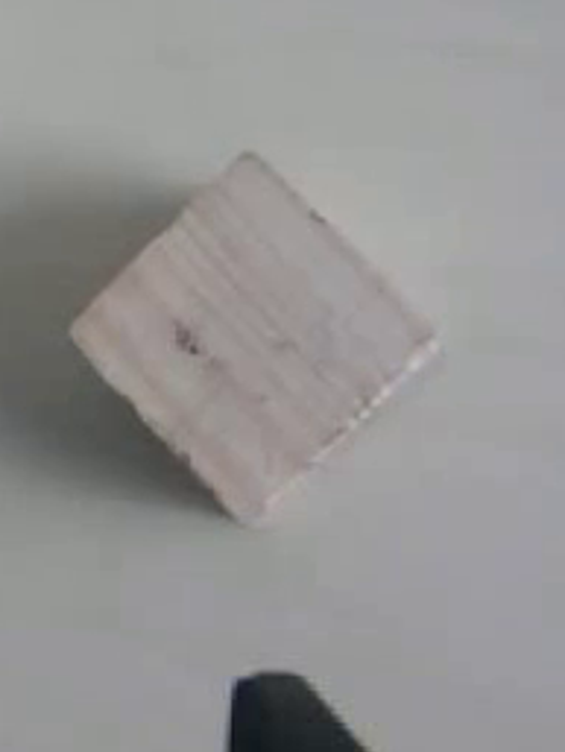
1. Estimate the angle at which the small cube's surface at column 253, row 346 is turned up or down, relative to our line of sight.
7° up
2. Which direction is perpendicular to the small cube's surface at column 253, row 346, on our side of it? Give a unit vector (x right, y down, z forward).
x=-0.11, y=-0.10, z=-0.99
